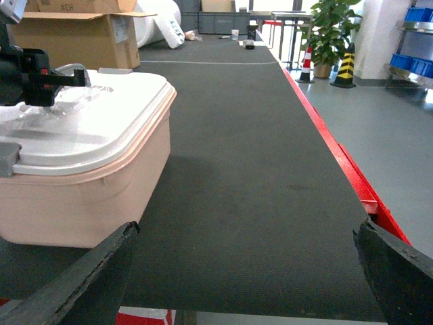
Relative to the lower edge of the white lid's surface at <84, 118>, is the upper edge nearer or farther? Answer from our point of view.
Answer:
Farther
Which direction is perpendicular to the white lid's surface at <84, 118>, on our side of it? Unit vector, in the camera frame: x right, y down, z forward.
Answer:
x=0.00, y=-0.85, z=-0.52
